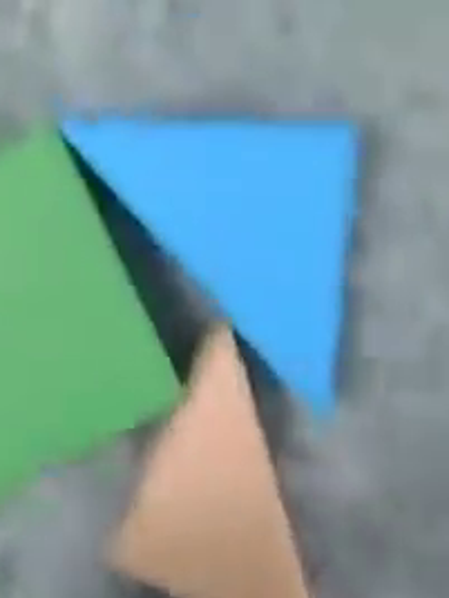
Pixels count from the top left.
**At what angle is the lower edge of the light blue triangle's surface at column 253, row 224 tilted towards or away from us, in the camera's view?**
away from us by 5 degrees

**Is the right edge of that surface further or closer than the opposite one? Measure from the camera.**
further

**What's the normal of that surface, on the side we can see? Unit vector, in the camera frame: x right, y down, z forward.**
x=0.23, y=0.15, z=-0.96

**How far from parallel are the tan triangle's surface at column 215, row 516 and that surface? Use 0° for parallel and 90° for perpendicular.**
3 degrees

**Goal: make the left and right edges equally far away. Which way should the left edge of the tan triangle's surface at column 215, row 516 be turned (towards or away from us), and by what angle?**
turn it away from us by 17 degrees

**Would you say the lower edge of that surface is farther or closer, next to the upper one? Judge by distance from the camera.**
farther

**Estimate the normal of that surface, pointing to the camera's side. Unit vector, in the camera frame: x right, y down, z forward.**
x=0.28, y=0.13, z=-0.95

